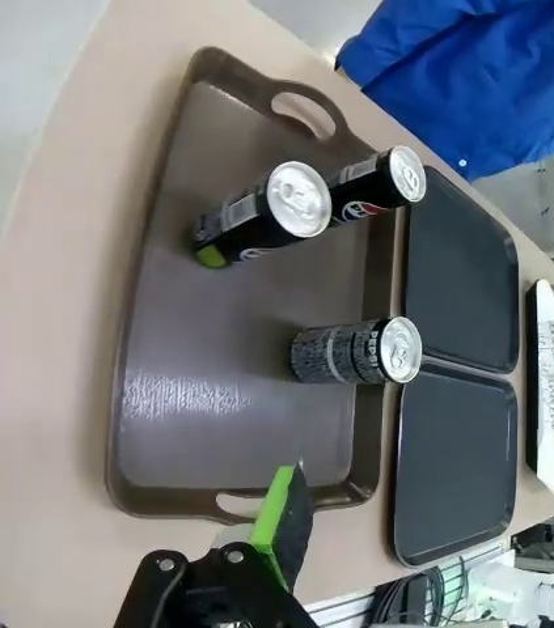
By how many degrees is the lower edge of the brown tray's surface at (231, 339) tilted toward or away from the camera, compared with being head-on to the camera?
toward by 5 degrees
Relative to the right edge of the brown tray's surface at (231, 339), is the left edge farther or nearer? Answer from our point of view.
nearer
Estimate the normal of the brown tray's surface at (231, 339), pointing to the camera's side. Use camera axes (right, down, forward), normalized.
[0.60, -0.11, -0.79]
